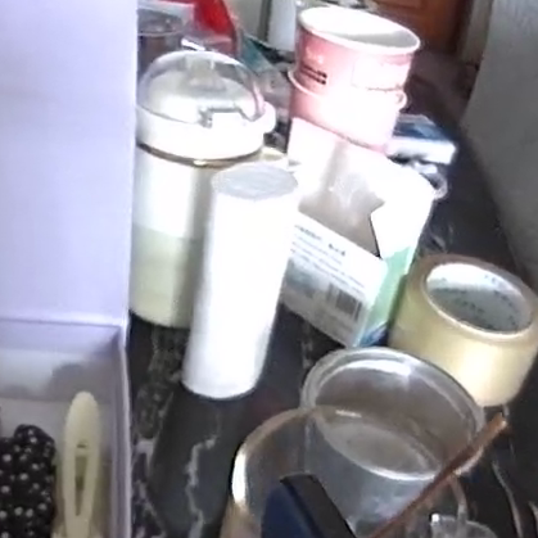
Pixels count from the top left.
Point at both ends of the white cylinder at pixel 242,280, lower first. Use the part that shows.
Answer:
217,399 and 262,160
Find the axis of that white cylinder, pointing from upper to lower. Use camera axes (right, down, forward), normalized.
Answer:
x=-0.18, y=0.85, z=0.50
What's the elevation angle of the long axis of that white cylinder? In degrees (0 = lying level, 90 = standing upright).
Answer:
88°
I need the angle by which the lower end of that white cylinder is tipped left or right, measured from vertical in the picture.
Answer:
11° left
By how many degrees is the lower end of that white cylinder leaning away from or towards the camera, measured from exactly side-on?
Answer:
32° away
